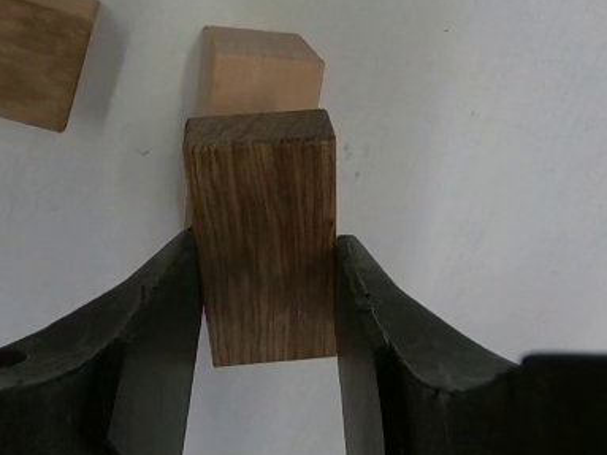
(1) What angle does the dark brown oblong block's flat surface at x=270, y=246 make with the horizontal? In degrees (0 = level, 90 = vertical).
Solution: 8 deg
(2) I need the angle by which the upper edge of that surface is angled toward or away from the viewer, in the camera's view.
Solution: Toward the viewer by 35 deg
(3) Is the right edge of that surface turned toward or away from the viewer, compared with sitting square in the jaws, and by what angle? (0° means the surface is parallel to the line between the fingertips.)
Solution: Away from the viewer by 5 deg
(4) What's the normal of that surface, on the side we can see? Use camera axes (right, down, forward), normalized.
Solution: [0.09, 0.54, -0.84]
